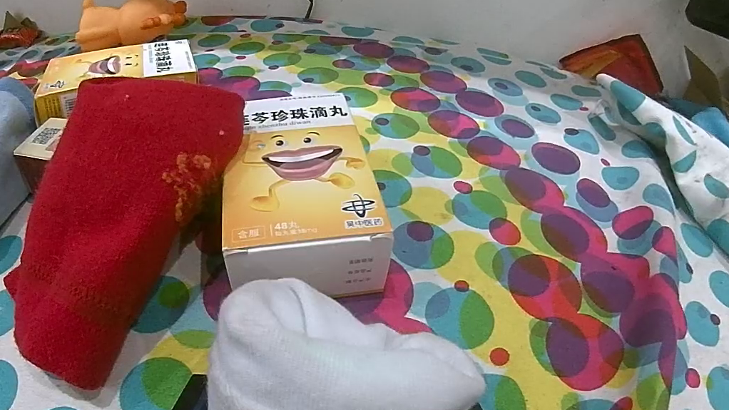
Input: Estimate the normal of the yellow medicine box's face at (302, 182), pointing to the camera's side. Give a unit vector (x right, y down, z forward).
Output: [0.08, -0.72, -0.69]
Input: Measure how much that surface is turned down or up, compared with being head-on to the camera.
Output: Up by 49 degrees
